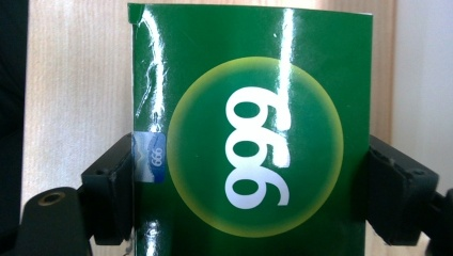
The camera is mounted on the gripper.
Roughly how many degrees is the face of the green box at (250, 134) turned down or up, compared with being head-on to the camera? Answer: 6 degrees down
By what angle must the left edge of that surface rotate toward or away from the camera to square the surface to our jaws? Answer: turn it 2 degrees away from the camera
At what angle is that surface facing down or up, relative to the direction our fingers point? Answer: 14 degrees up
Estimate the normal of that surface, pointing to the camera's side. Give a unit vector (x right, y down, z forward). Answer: x=0.04, y=0.07, z=-1.00
